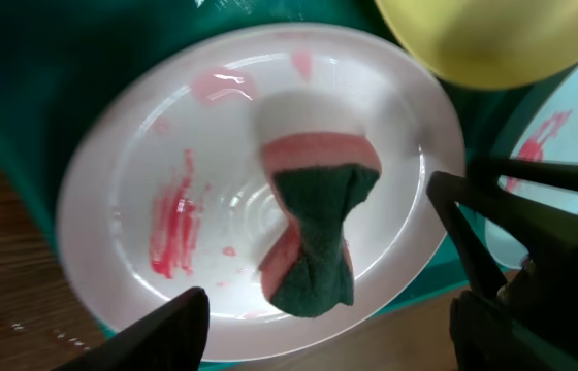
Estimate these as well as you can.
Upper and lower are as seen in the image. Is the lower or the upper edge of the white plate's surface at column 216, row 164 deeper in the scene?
Lower
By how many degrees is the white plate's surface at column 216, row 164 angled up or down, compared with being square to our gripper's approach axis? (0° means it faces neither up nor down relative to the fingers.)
Down by 7 degrees
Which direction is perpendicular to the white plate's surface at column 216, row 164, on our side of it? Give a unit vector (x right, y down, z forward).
[0.24, 0.52, -0.82]
